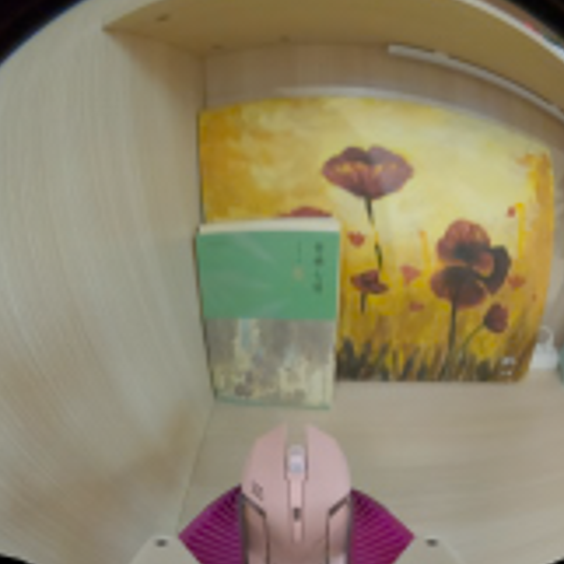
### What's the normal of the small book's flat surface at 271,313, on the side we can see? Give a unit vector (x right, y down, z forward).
(-0.15, 0.24, -0.96)

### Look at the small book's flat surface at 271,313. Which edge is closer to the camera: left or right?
the right edge

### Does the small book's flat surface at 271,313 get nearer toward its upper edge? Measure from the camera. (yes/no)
yes

